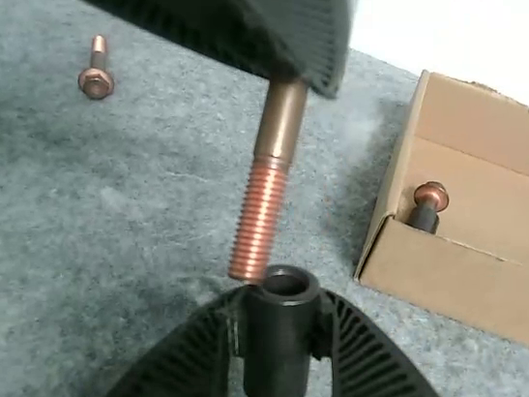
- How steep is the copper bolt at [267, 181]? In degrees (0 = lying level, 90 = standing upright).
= 43 degrees
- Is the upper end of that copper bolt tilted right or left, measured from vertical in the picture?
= right
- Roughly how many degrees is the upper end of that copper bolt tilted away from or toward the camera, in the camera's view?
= 6 degrees away
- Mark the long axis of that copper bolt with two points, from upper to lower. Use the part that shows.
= [291, 77] and [245, 281]
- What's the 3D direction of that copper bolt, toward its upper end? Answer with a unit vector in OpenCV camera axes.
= (0.22, -0.97, 0.06)
